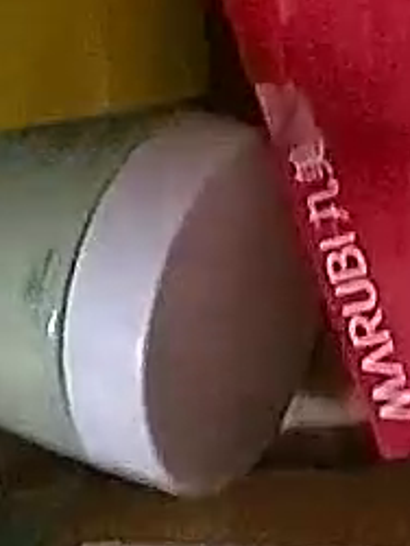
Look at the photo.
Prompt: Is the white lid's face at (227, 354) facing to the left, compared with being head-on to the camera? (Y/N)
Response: N

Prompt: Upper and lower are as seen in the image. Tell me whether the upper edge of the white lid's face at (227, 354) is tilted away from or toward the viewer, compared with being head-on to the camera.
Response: Toward

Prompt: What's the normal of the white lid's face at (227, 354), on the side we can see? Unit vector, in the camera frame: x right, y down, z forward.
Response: (0.75, 0.30, -0.59)

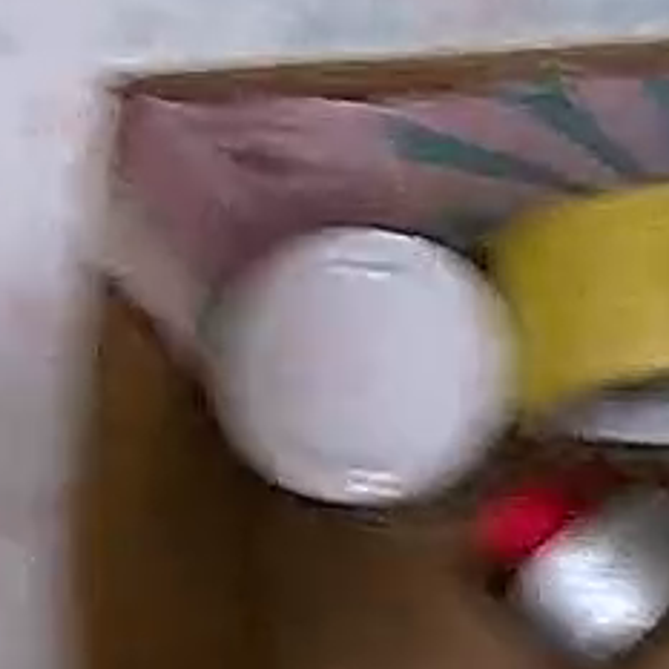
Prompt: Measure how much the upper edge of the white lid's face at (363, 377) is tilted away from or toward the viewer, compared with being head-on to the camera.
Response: Away by 14°

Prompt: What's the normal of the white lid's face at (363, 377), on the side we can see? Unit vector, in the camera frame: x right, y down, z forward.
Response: (-0.27, -0.26, -0.92)

